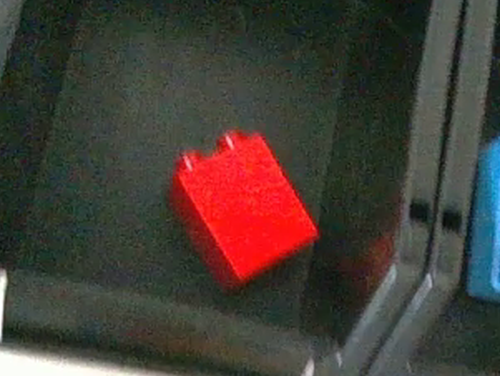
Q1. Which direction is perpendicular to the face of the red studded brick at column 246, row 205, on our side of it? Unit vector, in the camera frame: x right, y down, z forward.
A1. x=0.21, y=-0.31, z=-0.93

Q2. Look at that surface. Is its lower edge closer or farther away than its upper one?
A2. Closer

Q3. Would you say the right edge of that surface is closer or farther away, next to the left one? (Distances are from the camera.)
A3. Farther away

